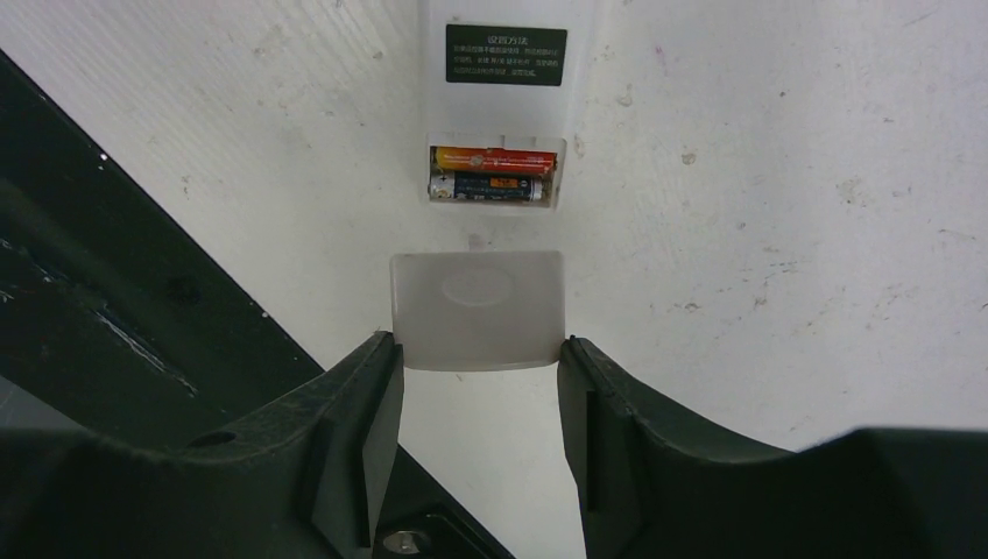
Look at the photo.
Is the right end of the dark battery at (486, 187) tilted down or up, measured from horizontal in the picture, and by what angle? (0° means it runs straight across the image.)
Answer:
2° down
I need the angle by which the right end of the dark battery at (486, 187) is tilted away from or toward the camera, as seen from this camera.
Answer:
4° away
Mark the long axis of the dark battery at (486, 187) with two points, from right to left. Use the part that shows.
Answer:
(542, 189) and (429, 185)
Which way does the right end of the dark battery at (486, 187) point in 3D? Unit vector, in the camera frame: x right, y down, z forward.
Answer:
x=1.00, y=0.02, z=0.09
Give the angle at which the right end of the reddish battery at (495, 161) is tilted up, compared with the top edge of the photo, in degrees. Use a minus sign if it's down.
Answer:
-4
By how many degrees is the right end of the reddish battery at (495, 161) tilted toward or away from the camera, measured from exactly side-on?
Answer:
5° away
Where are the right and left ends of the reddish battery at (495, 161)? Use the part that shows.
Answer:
(555, 164) and (436, 157)
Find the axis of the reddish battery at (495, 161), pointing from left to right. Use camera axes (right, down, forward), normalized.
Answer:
x=0.99, y=0.04, z=0.09
